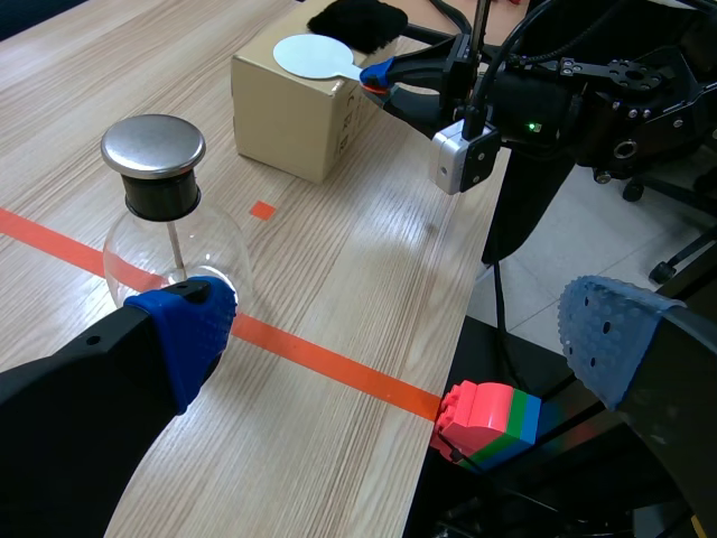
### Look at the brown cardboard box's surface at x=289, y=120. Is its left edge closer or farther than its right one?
farther

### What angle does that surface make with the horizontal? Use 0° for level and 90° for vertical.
87 degrees

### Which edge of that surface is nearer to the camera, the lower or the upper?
the upper edge

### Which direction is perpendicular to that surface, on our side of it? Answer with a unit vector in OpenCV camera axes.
x=-0.37, y=0.67, z=-0.65

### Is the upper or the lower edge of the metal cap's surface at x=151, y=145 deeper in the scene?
the upper edge

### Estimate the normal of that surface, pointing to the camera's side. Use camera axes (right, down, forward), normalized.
x=0.20, y=-0.59, z=-0.78

